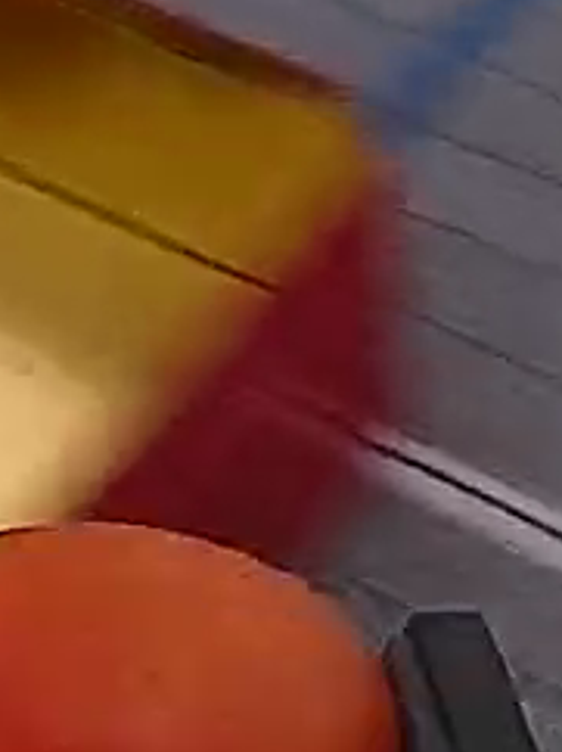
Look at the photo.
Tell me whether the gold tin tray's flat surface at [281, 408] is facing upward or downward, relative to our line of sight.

Down.

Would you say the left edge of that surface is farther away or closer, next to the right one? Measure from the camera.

Closer.

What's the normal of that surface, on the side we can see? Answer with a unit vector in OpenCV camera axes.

(0.83, 0.37, -0.42)

